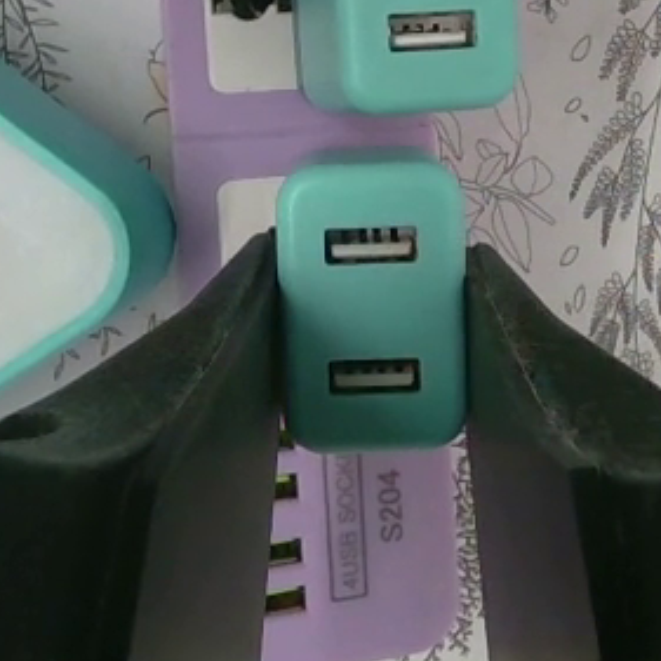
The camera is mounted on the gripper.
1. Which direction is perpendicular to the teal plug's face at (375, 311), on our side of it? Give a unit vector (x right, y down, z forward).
(0.05, 0.25, -0.97)
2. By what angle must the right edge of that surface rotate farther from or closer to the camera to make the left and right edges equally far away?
Turn it closer to the camera by 6 degrees.
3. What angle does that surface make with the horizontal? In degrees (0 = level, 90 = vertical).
6 degrees.
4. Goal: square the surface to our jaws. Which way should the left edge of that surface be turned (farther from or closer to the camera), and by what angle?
Turn it farther from the camera by 6 degrees.
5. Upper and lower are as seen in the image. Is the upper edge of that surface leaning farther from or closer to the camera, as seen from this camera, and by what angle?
Closer by 13 degrees.
